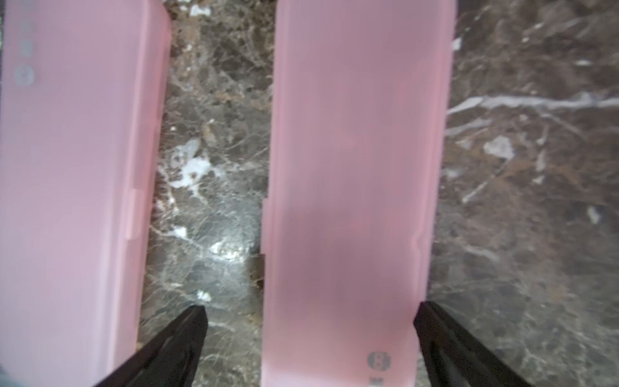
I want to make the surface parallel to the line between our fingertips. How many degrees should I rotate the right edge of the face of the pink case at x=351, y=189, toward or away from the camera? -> Turn it away from the camera by 5°.
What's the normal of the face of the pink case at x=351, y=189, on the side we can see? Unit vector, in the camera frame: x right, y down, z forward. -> (-0.09, 0.08, -0.99)
